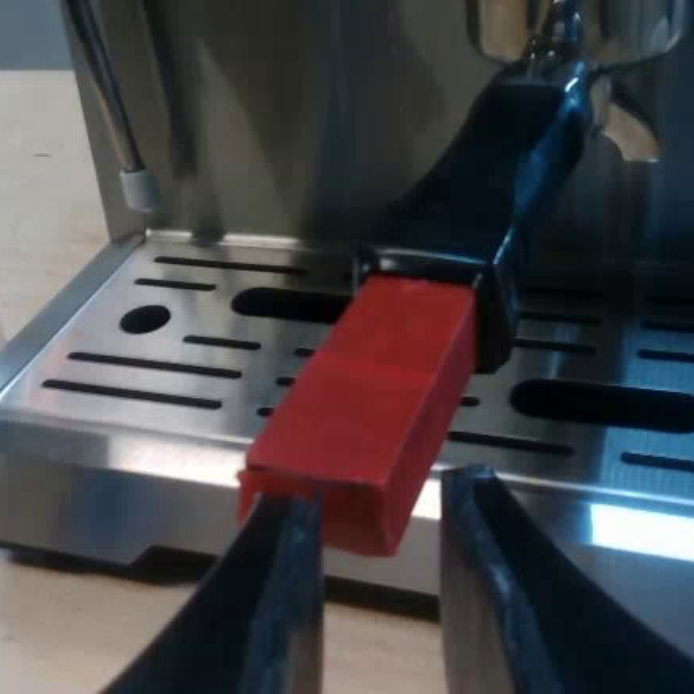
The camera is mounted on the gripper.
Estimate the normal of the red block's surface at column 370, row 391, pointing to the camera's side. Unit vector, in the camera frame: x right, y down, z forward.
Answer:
[-0.14, -0.79, -0.60]
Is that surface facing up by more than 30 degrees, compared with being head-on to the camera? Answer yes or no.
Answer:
yes
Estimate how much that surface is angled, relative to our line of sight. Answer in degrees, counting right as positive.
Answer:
-11
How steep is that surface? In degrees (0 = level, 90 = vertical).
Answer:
0 degrees
